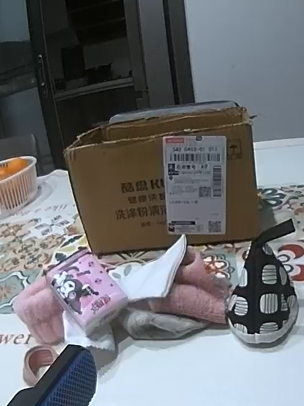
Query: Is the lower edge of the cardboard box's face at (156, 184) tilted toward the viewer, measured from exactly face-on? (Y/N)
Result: N
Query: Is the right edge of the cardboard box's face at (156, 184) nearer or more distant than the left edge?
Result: nearer
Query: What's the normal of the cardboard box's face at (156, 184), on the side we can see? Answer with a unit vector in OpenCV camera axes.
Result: x=-0.17, y=0.40, z=-0.90
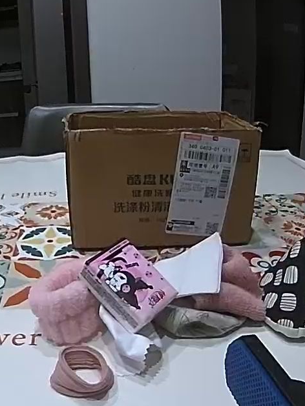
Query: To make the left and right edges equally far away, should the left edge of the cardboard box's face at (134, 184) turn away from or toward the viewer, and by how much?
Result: turn it 7 deg away from the viewer
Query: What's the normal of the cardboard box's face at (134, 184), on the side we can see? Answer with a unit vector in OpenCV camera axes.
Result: x=0.15, y=0.38, z=-0.91
